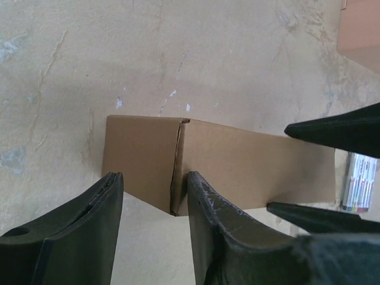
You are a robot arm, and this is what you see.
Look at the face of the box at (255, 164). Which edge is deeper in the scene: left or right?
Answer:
right
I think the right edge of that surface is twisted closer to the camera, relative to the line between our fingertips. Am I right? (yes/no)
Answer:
no
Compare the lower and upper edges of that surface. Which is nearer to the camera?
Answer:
upper
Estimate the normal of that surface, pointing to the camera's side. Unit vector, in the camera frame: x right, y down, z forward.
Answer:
(0.64, 0.08, -0.76)
